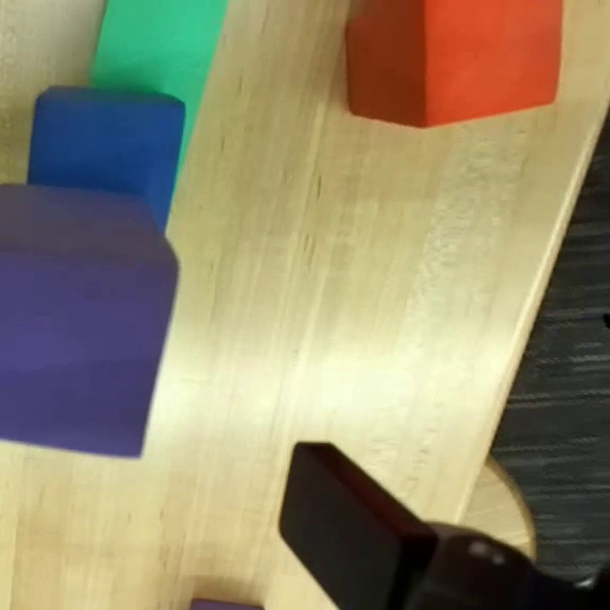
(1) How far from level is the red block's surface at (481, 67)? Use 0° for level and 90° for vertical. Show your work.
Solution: Normal (right, down, forward): [0.24, 0.28, -0.93]
Up: [0.23, 0.30, -0.93]
Result: 1 degree
